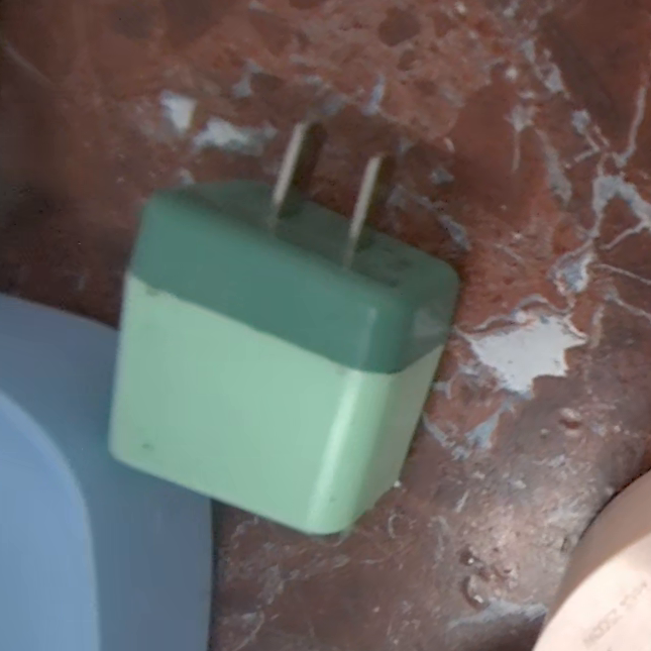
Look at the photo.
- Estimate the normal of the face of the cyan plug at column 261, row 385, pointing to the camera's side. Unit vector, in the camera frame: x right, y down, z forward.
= [-0.51, 0.26, -0.82]
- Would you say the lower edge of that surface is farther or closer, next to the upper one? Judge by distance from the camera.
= Farther.
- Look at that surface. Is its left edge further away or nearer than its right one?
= Further away.
